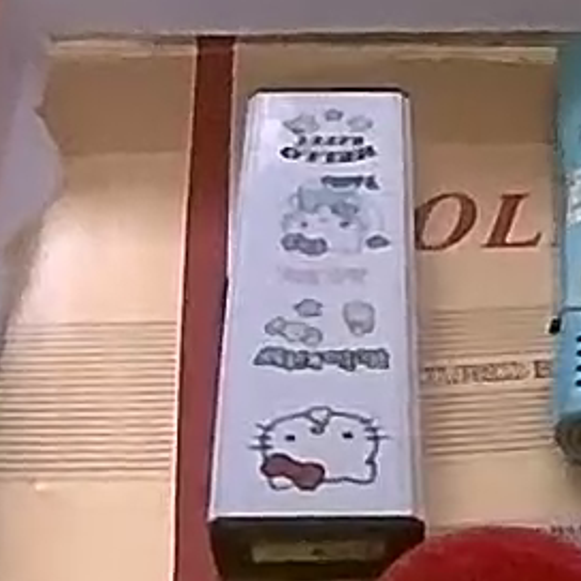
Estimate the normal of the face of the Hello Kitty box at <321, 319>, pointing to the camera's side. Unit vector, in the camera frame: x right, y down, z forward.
(-0.03, -0.68, -0.73)

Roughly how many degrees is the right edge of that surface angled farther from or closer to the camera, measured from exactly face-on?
Closer to the camera by 1 degree.

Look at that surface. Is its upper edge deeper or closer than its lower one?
Deeper.

